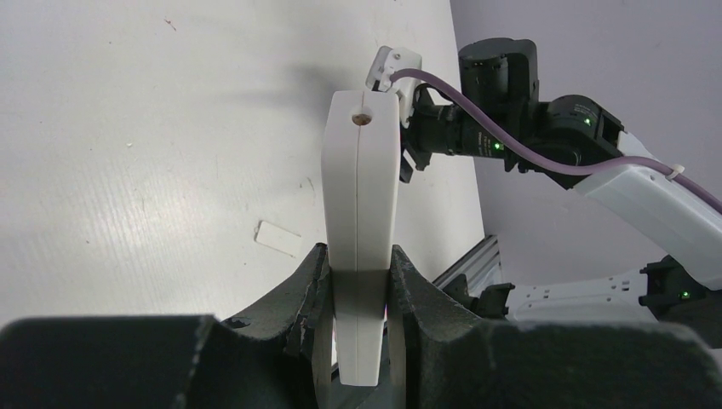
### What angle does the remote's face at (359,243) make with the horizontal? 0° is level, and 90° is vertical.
64°

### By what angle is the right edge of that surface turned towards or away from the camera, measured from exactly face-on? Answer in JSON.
{"direction": "towards", "degrees": 5}

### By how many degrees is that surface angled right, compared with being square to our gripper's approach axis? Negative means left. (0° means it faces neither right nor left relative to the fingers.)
-3

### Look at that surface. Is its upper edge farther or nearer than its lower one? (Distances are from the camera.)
Nearer

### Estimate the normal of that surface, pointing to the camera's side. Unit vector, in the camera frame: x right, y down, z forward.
(-0.06, 0.63, -0.77)

